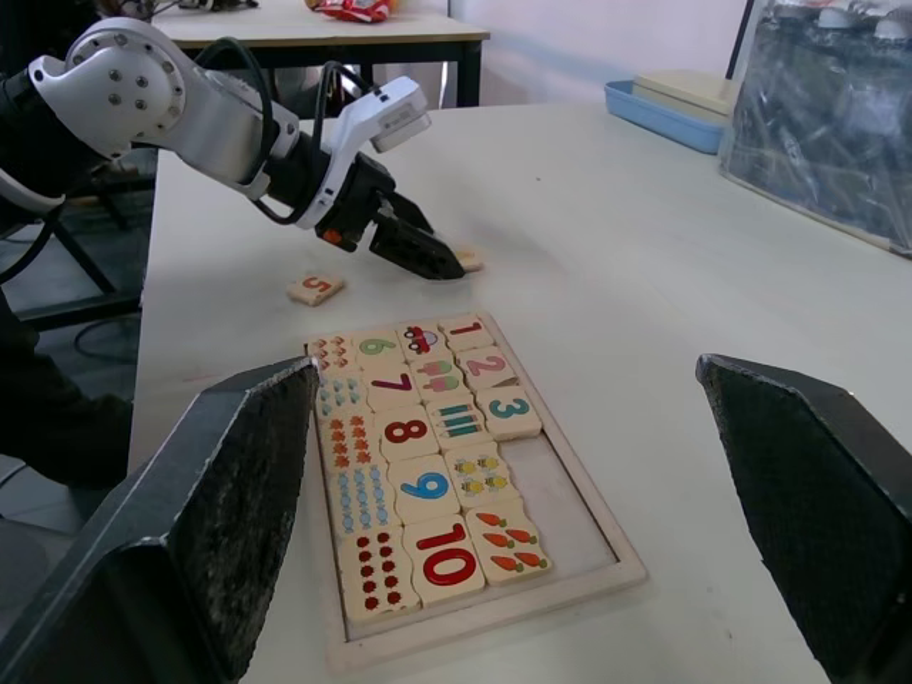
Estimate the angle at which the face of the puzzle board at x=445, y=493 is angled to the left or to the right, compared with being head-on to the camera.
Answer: 2° right
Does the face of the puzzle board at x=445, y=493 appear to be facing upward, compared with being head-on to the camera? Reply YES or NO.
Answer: YES
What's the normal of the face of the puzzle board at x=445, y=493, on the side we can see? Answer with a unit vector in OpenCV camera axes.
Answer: [0.04, -0.79, -0.61]
